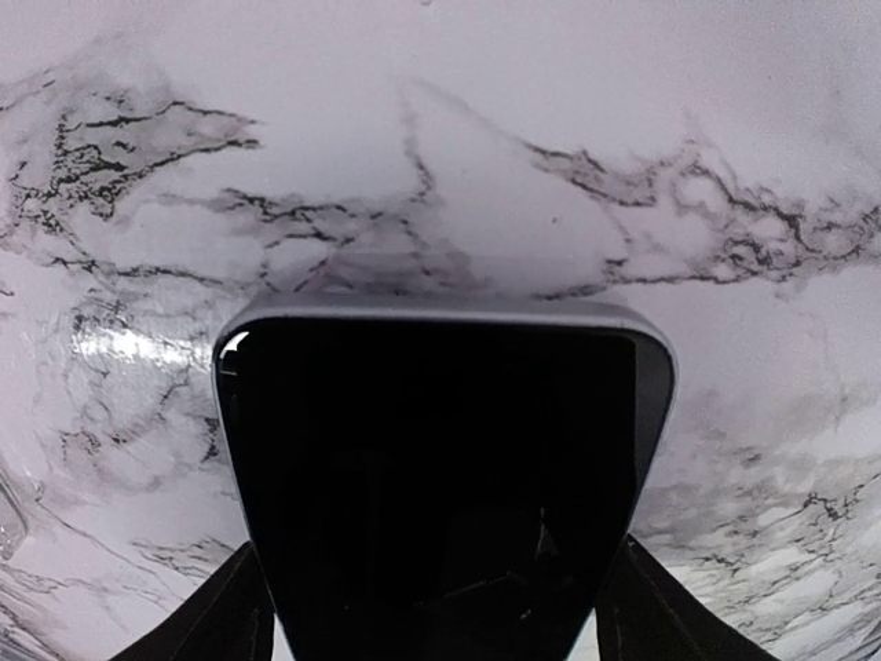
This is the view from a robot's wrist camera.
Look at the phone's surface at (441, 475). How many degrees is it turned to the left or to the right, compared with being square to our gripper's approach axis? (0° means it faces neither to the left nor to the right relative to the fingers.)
0°
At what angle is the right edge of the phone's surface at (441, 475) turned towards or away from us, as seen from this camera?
2° away from us
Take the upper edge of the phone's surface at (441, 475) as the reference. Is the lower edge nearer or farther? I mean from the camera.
Farther
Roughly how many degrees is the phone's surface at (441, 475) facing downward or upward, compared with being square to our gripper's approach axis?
4° upward
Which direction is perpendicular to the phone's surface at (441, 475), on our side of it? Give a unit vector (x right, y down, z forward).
[0.03, 0.38, -0.92]
